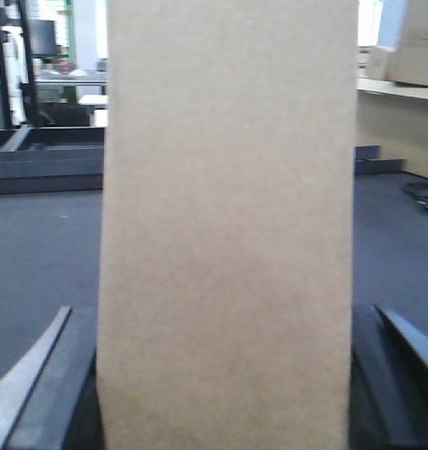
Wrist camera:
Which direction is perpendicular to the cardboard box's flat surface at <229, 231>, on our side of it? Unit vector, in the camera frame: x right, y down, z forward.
(0.02, 0.05, -1.00)

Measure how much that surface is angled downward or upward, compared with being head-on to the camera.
4 degrees downward.

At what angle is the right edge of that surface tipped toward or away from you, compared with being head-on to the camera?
3 degrees away from me.

